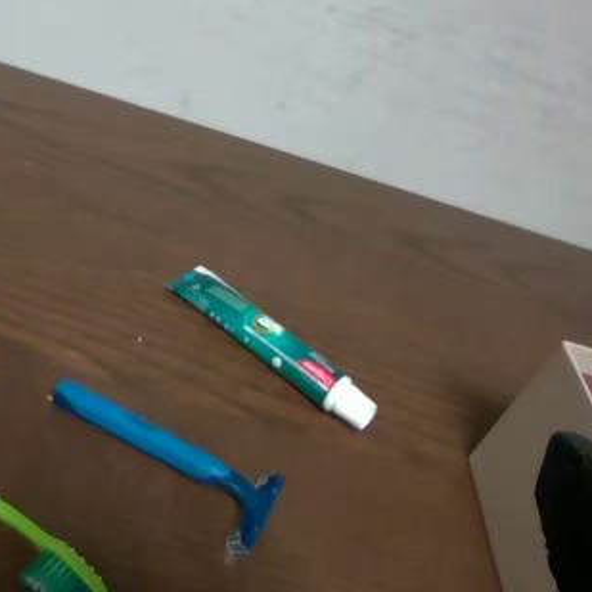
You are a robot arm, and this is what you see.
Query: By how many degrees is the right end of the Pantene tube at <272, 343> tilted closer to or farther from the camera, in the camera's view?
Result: closer by 21 deg
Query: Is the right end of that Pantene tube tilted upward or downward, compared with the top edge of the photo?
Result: down
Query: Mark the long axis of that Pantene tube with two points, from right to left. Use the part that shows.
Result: <370, 420> and <179, 269>
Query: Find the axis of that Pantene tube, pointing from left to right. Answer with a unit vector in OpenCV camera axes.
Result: [0.75, 0.55, -0.36]
